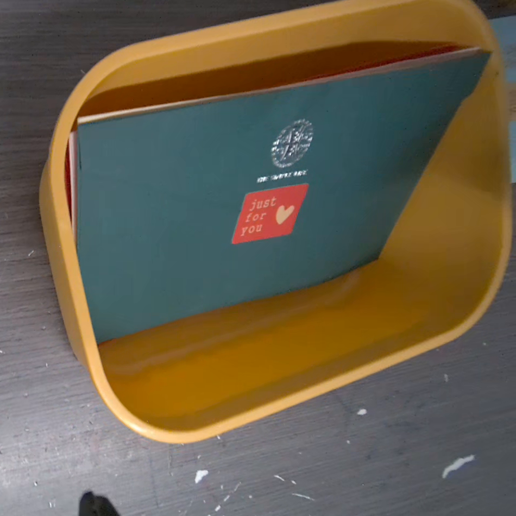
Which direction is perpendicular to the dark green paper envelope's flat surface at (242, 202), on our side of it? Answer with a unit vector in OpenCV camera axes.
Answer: x=0.71, y=0.42, z=-0.57
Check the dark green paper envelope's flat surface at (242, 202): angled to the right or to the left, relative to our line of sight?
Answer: Right
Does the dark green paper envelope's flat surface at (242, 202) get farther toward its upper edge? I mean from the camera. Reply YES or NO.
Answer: NO
